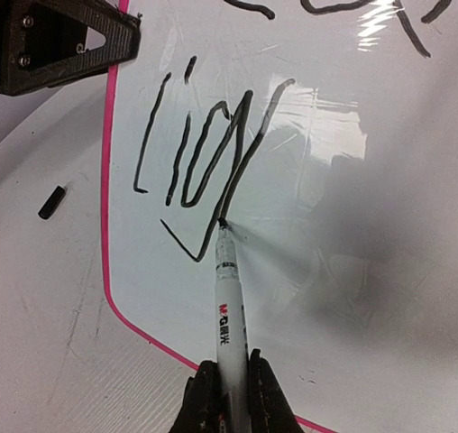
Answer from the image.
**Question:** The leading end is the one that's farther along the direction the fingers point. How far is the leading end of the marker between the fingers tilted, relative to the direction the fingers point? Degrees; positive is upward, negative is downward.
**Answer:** 13

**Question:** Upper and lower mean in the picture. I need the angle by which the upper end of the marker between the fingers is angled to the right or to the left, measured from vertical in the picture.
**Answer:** 4 degrees left

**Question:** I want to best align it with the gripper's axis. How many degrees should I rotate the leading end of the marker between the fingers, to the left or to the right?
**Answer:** turn it 3 degrees right

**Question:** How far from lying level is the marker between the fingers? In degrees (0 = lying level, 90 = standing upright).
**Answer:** 21 degrees

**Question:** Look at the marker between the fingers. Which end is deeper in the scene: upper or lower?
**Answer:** upper

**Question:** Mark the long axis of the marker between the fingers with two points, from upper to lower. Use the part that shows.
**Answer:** (223, 218) and (238, 432)

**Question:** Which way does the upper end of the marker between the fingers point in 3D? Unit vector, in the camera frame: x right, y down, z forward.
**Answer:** x=-0.05, y=-0.63, z=0.78

